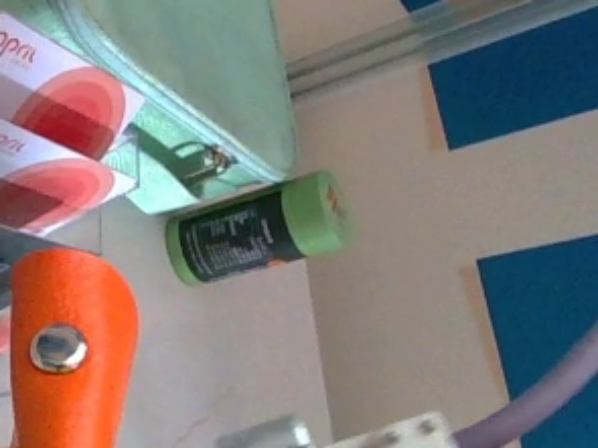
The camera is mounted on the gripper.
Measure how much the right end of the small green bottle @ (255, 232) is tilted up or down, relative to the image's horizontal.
16 degrees up
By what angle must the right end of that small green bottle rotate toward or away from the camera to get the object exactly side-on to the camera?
turn it 20 degrees away from the camera
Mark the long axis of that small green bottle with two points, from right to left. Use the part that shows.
(344, 206) and (170, 257)
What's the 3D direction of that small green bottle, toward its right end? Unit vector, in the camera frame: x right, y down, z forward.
(0.91, -0.28, -0.29)
